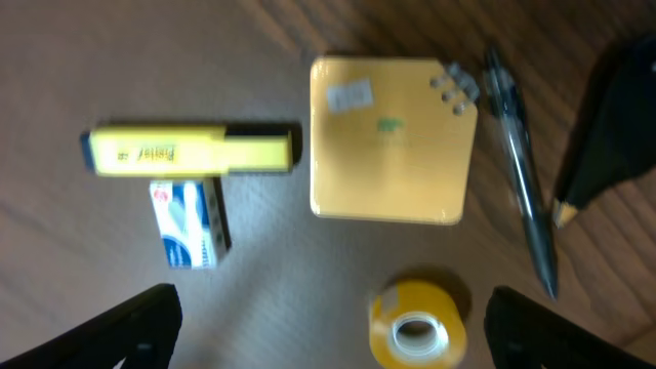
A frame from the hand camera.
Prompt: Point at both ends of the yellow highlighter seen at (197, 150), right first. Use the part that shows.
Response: (291, 150) and (82, 150)

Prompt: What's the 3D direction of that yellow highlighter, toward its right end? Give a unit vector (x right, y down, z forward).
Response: x=0.99, y=0.01, z=-0.12

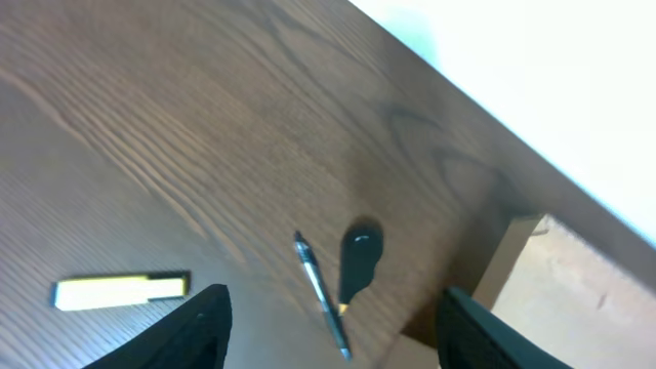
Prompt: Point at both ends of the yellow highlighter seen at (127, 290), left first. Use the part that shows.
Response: (53, 296) and (190, 285)

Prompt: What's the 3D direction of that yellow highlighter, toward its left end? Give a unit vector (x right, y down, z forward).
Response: x=-0.98, y=0.03, z=-0.20

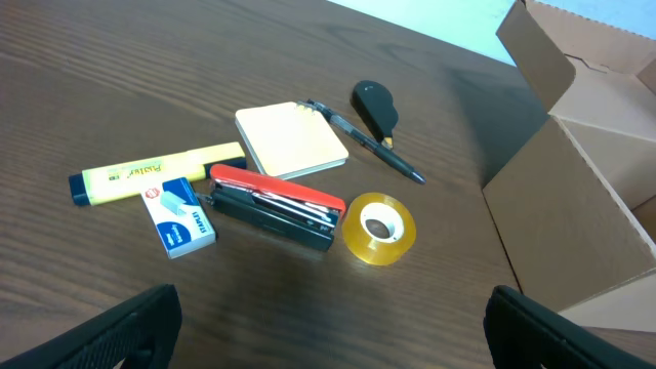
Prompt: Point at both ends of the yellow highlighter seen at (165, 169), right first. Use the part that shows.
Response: (243, 149) and (70, 194)

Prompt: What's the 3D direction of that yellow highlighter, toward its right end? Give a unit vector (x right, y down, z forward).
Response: x=0.82, y=-0.30, z=0.48

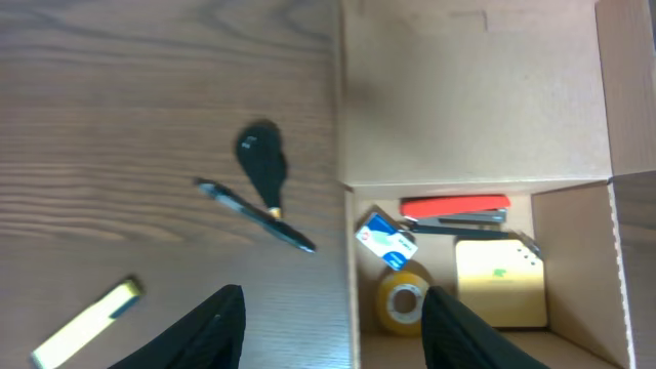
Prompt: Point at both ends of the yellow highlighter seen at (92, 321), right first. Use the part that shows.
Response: (138, 286) and (35, 365)

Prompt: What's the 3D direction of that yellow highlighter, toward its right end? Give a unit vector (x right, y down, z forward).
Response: x=0.79, y=-0.61, z=0.03

